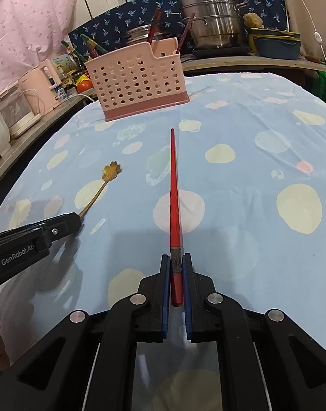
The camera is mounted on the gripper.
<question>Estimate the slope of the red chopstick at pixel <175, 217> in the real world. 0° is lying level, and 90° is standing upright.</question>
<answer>4 deg.</answer>
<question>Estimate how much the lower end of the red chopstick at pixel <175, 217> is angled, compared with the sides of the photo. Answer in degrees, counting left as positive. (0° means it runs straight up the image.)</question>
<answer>-2</answer>
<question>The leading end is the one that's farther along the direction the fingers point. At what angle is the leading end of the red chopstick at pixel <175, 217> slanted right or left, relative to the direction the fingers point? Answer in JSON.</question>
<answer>{"direction": "left", "degrees": 2}</answer>
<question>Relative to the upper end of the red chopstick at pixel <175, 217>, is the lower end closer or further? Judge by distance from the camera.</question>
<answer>Closer.</answer>
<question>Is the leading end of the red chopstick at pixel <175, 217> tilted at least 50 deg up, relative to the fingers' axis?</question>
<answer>No.</answer>
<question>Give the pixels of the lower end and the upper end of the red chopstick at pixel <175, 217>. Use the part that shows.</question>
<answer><178, 307> and <172, 128></answer>
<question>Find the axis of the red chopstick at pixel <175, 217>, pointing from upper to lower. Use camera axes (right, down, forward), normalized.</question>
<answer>[-0.02, 0.70, -0.71]</answer>
